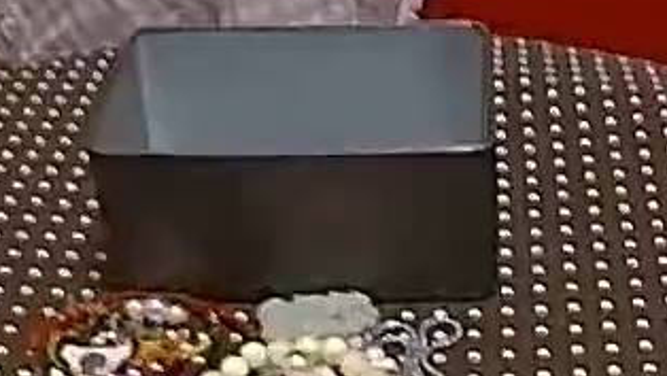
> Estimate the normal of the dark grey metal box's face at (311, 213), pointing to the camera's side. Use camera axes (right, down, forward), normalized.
x=-0.05, y=0.55, z=-0.83
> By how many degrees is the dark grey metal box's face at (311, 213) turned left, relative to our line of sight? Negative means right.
5
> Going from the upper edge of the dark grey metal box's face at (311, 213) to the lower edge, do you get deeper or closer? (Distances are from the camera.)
deeper
